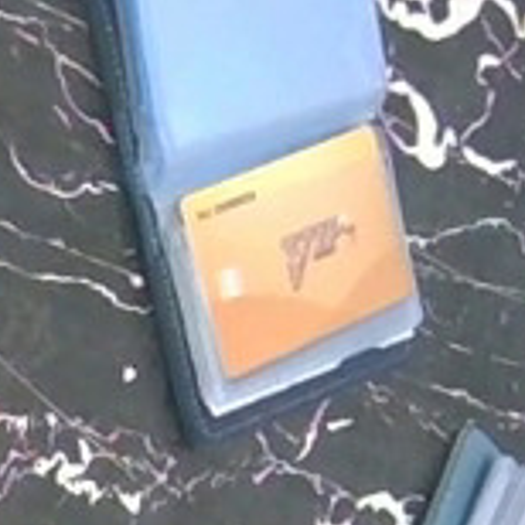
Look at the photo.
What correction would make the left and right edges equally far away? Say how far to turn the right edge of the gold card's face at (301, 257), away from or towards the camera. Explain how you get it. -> Normal (right, down, forward): (0.77, -0.14, -0.62)
Result: turn it 52 degrees towards the camera
